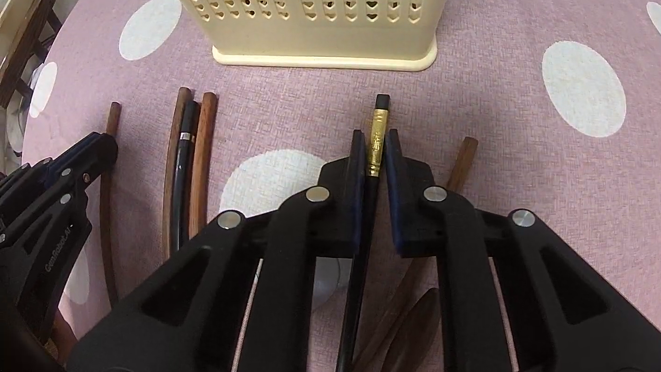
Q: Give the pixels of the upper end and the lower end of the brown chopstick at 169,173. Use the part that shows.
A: 184,86 and 166,261
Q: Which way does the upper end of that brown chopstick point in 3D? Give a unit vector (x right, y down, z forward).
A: [-0.03, -0.99, 0.14]
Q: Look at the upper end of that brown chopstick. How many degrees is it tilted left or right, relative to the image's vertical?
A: 6° right
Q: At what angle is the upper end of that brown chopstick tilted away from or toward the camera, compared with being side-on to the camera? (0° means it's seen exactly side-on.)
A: 8° away
